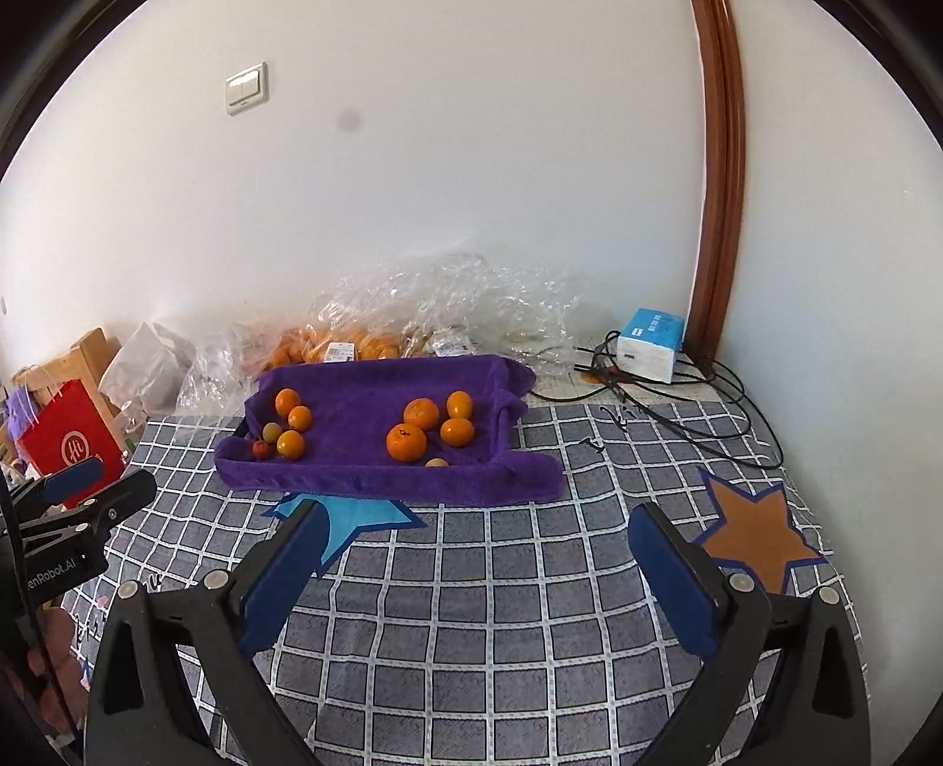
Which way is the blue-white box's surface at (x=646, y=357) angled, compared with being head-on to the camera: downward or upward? Down
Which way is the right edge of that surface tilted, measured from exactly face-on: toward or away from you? Toward
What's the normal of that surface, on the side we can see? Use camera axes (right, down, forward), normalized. [-0.58, 0.42, -0.70]
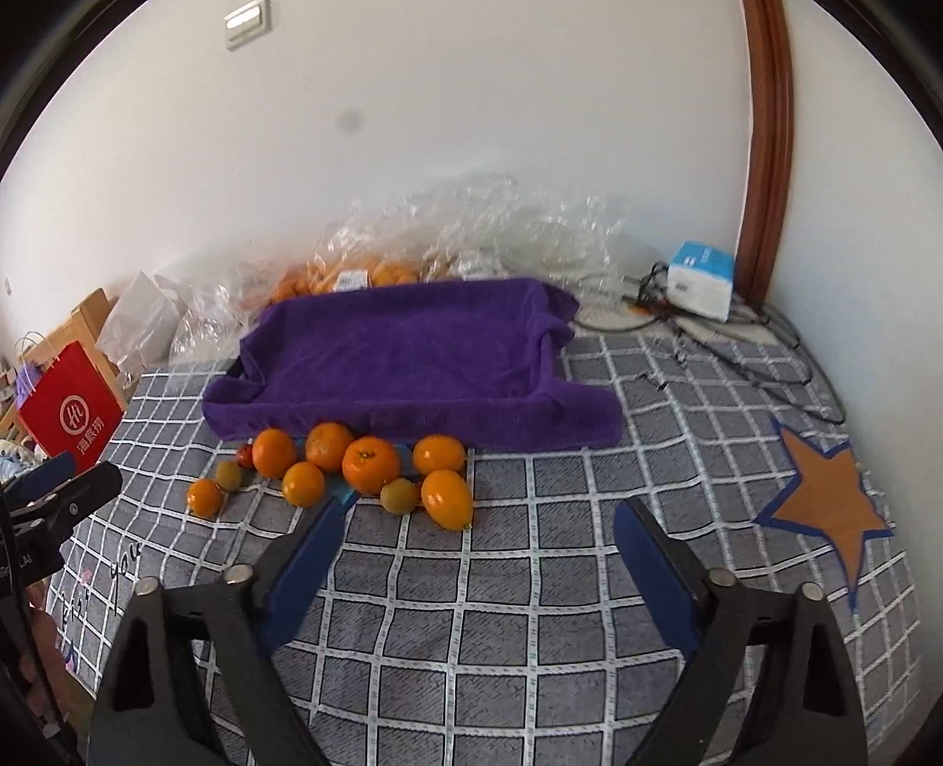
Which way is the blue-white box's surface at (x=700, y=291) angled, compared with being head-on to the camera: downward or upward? Down
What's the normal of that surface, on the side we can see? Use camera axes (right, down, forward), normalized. [-0.62, 0.49, -0.61]
